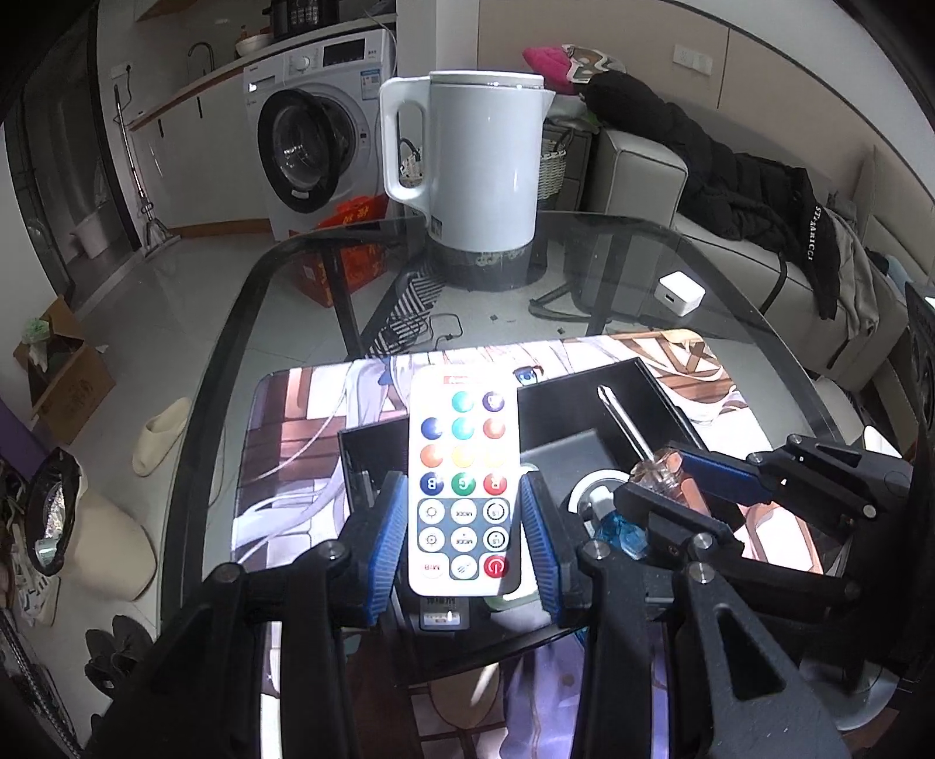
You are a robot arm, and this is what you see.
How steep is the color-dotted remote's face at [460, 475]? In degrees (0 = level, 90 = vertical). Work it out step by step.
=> Normal (right, down, forward): (0.02, -0.34, -0.94)
Up: (0.01, -0.66, -0.75)
Result: 22 degrees
